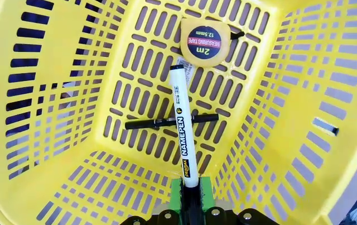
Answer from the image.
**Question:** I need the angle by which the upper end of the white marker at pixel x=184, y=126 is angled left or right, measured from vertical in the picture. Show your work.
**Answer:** Ends: upper x=177, y=65; lower x=191, y=187
Result: 7 degrees left

